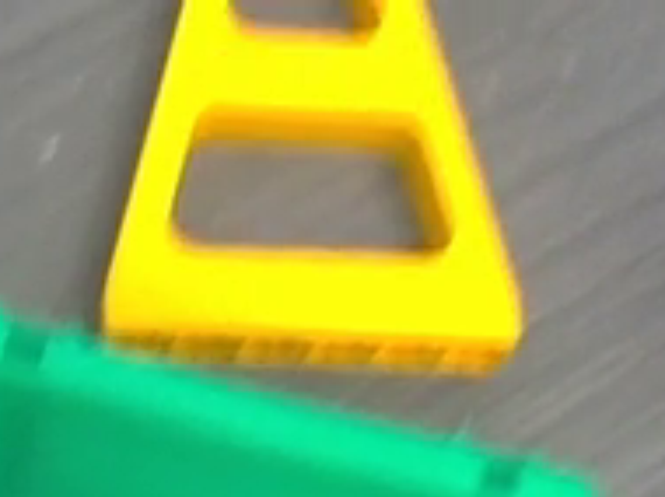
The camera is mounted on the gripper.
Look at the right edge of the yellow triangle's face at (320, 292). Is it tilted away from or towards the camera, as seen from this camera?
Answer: away
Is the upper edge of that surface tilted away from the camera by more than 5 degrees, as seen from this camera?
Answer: yes
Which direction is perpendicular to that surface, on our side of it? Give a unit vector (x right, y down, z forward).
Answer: x=0.24, y=-0.46, z=-0.85
